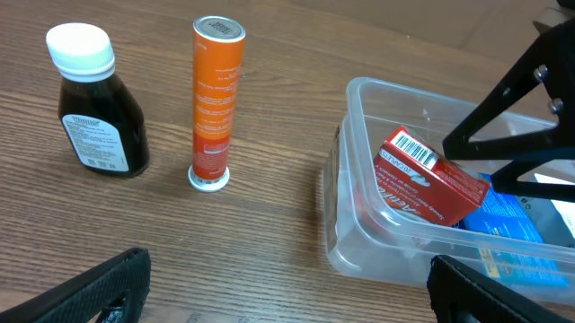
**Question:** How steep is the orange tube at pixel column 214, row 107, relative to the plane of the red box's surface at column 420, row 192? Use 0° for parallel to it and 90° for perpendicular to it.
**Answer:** 1°

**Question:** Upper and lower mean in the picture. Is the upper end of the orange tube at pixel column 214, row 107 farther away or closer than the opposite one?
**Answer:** Closer

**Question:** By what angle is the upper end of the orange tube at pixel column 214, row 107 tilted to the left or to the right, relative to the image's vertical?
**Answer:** Right by 4°

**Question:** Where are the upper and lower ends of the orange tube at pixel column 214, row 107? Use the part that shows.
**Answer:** column 221, row 17 and column 207, row 191

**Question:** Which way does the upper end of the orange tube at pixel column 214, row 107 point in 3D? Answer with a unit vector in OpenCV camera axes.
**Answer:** (0.24, -0.62, -0.74)

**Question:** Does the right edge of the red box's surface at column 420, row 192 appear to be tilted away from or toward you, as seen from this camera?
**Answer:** Toward

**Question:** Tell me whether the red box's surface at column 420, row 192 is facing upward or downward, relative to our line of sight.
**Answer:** Down

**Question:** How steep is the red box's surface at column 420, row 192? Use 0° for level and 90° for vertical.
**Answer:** 88°

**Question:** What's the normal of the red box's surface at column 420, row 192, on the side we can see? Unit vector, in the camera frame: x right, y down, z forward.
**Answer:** (-0.55, 0.52, -0.65)

